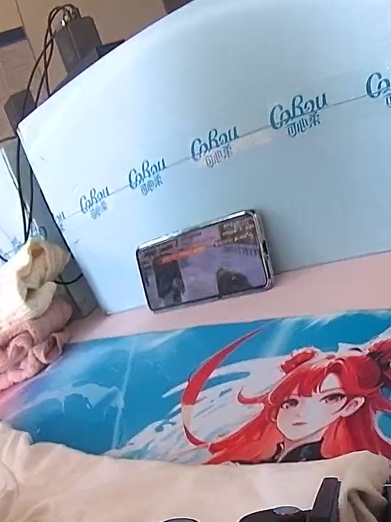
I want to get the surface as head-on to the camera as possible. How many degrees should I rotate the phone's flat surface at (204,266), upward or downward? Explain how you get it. Normal (right, down, forward): (-0.63, 0.14, -0.77)
Result: turn it 11 degrees up
